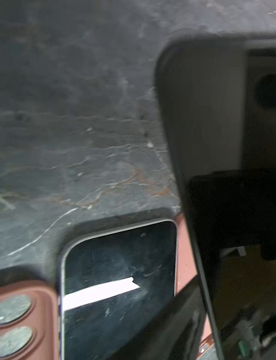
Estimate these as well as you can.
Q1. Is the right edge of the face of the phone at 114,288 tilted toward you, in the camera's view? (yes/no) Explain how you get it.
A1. Normal (right, down, forward): [0.39, 0.16, -0.91]
Result: no

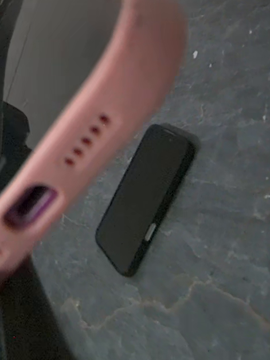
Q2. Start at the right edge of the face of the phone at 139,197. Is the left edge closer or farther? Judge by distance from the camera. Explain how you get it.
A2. Normal (right, down, forward): [-0.70, -0.37, -0.61]
Result: farther

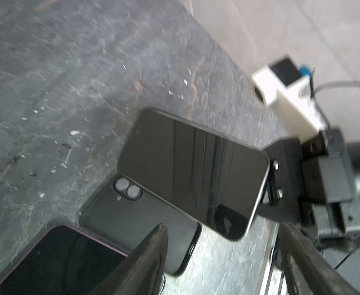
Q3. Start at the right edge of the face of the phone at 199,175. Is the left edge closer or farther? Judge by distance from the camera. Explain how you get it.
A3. Normal (right, down, forward): [-0.48, -0.18, -0.86]
Result: farther

